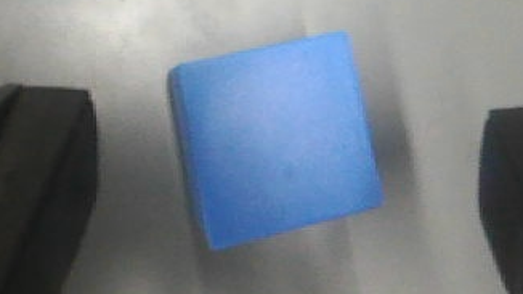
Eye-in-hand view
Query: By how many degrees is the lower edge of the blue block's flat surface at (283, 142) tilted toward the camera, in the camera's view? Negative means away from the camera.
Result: 0
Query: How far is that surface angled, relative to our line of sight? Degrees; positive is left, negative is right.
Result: -8
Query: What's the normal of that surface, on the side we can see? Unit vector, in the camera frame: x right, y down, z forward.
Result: x=0.11, y=0.01, z=-0.99
